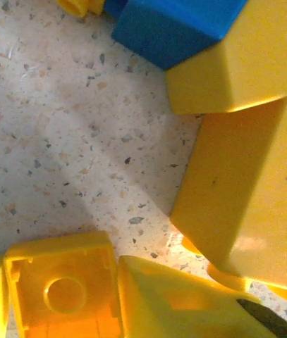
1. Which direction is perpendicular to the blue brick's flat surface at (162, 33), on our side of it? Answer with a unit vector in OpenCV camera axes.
(-0.55, 0.84, -0.02)
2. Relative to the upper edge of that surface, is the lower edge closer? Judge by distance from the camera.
no
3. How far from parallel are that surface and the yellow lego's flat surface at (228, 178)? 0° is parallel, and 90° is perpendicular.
72°
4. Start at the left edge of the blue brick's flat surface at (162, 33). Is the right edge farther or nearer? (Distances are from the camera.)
nearer
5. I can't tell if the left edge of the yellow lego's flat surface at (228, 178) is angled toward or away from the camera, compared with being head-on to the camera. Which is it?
away
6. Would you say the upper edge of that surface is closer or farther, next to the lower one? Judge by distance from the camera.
farther
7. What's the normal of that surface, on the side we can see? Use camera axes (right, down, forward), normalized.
(-0.91, -0.23, -0.34)
